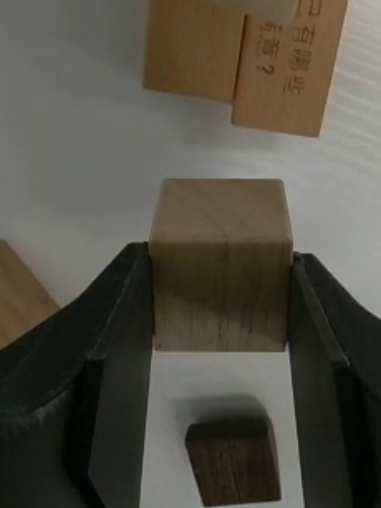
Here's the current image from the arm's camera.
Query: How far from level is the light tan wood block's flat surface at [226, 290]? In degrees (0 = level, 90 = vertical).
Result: 2 deg
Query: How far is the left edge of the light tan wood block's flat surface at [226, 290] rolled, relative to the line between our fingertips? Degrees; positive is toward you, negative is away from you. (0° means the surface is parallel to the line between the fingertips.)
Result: -1
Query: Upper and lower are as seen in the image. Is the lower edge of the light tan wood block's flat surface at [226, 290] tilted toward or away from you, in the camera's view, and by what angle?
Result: 35 deg away from me
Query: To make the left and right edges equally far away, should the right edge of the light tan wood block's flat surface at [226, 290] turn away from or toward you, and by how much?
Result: turn it 1 deg away from me
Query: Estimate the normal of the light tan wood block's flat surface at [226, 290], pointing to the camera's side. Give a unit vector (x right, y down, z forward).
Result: [-0.06, 0.53, -0.85]
